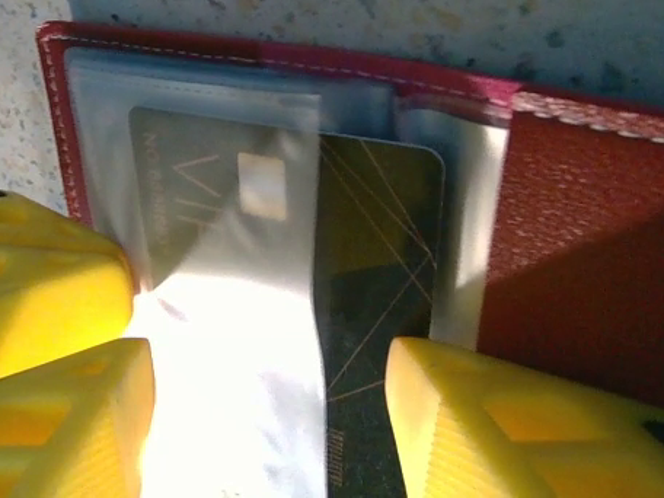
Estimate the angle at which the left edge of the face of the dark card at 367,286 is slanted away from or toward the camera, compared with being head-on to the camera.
Away by 22°.
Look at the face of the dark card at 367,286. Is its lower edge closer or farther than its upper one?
Farther.
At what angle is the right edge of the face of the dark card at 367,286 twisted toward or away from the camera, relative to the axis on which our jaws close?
Toward by 27°.
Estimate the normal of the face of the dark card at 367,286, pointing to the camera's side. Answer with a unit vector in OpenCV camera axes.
x=-0.36, y=0.50, z=-0.79
